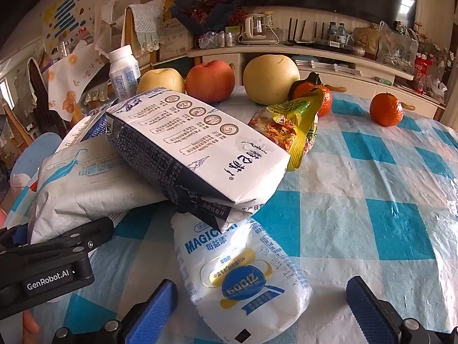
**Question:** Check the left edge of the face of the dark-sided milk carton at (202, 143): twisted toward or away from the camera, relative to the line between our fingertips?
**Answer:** toward

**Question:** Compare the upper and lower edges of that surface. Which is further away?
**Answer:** upper

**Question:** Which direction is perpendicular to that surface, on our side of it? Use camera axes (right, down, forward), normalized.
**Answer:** [0.13, -0.70, -0.70]

